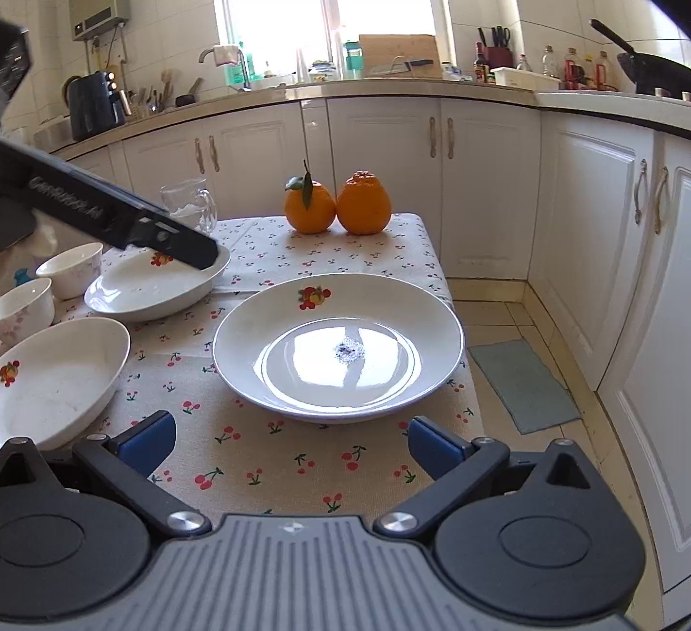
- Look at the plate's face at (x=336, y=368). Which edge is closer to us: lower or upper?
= the lower edge
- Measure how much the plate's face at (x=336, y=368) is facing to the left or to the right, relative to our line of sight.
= 4 degrees to the left
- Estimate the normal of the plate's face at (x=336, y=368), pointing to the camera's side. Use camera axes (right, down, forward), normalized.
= (-0.04, -0.86, -0.52)
